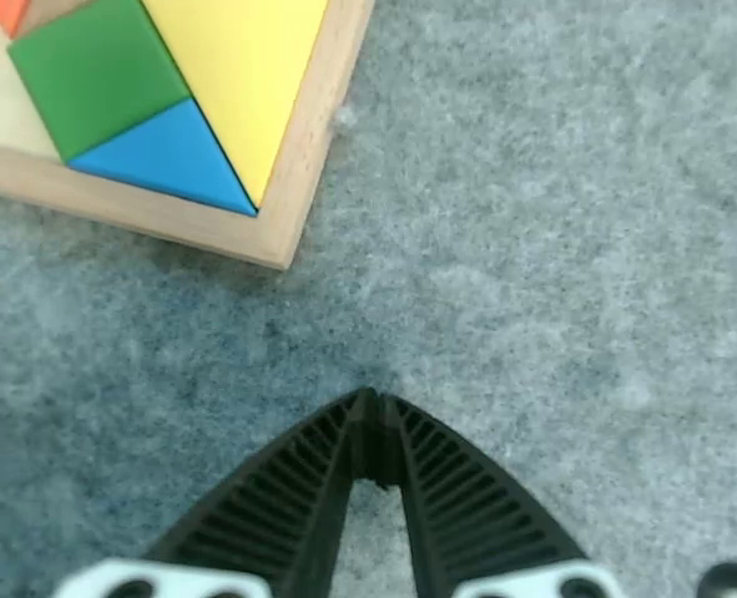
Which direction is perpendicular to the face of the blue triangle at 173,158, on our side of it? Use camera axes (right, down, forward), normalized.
x=-0.05, y=-0.15, z=-0.99
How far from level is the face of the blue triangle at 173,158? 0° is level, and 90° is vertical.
2 deg
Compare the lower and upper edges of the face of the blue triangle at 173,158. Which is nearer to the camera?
Lower
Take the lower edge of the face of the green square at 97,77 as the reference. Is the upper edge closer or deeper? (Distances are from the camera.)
Deeper
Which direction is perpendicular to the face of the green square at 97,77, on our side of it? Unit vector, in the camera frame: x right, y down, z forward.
x=-0.06, y=-0.15, z=-0.99
